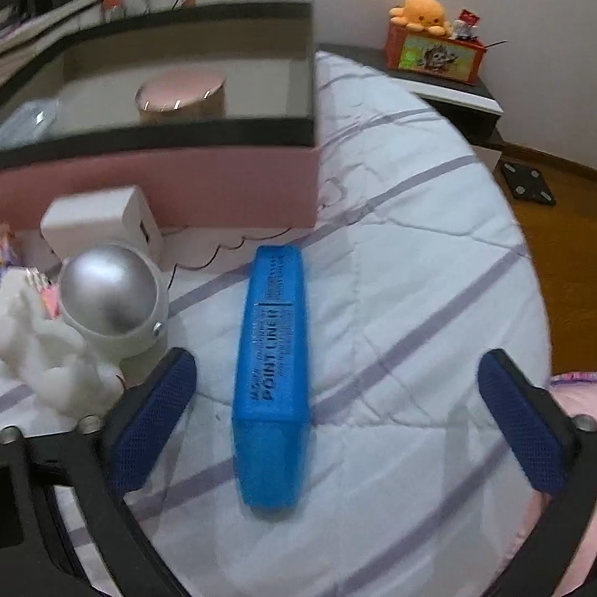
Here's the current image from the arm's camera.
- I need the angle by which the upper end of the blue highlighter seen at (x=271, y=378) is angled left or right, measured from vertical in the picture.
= right by 2°
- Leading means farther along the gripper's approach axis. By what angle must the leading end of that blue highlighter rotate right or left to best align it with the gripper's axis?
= turn it right by 3°
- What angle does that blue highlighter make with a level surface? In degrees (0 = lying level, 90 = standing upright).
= 4°
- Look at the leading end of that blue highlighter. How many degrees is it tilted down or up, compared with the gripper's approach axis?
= up by 36°
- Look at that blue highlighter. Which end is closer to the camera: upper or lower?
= the lower end
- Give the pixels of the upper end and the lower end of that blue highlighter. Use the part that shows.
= (x=279, y=244) and (x=270, y=510)
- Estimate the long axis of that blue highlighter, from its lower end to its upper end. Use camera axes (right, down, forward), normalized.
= (0.02, -0.84, 0.54)
